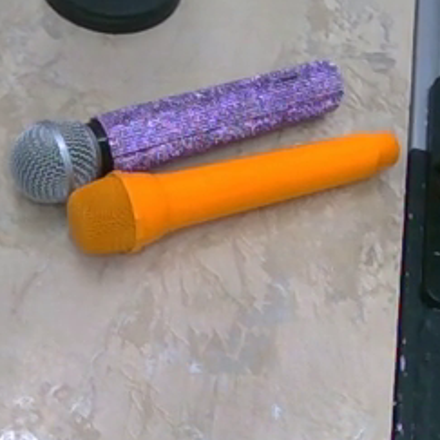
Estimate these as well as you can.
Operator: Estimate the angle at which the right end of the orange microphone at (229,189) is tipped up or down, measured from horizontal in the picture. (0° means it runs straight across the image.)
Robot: up by 14 degrees
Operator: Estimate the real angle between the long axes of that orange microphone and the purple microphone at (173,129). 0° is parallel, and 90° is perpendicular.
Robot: 3 degrees
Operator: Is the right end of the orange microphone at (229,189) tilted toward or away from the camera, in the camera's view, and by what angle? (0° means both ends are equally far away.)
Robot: away from the camera by 33 degrees
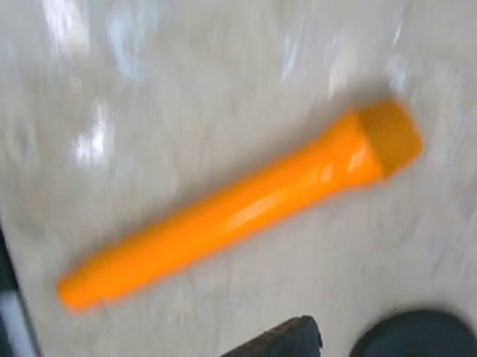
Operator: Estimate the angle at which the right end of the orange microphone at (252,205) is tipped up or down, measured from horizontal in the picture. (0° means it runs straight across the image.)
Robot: up by 27 degrees
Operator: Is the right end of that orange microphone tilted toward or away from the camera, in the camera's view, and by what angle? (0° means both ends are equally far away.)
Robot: toward the camera by 24 degrees
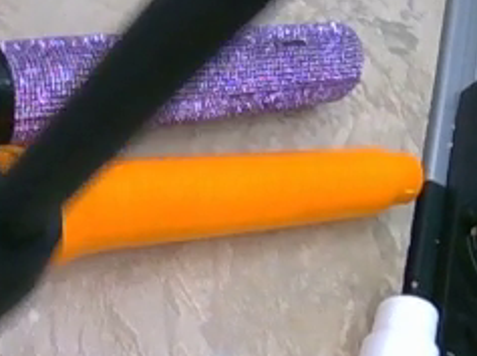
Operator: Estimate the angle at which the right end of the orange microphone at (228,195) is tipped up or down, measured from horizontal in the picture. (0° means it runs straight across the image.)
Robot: up by 5 degrees
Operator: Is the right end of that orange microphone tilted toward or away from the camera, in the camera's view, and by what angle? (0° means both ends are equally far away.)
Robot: away from the camera by 43 degrees
